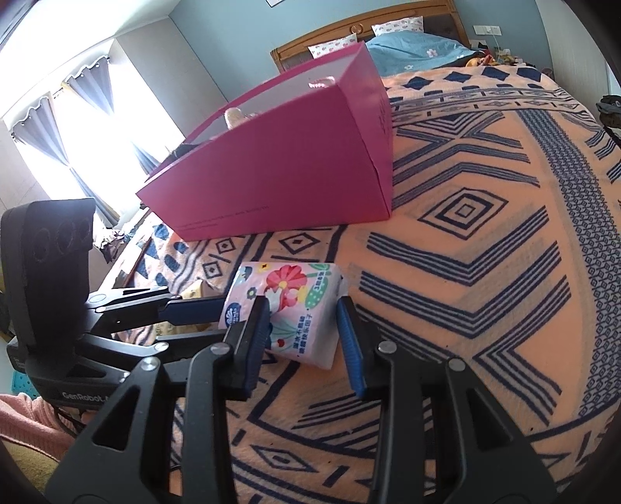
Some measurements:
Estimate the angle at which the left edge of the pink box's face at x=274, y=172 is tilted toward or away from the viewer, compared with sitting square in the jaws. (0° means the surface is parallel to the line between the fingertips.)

away from the viewer by 16°

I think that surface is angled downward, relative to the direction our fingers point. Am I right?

yes

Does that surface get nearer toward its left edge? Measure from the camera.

no

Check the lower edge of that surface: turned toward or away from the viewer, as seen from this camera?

away from the viewer

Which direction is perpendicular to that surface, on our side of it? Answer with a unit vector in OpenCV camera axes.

(-0.26, 0.82, -0.51)

